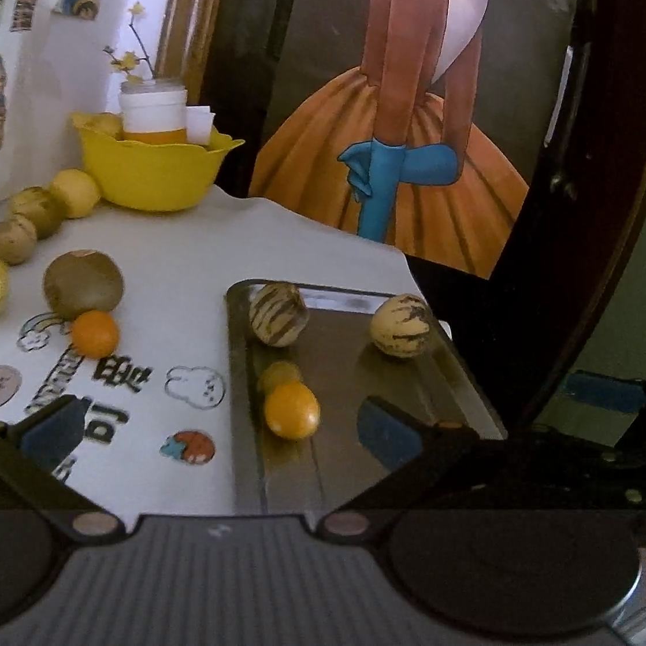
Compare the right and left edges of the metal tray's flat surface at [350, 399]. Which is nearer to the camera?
Left.
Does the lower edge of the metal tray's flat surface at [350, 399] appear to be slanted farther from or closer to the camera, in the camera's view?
Closer.
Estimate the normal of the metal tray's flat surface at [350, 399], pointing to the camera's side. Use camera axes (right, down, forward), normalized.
x=0.27, y=-0.81, z=-0.51
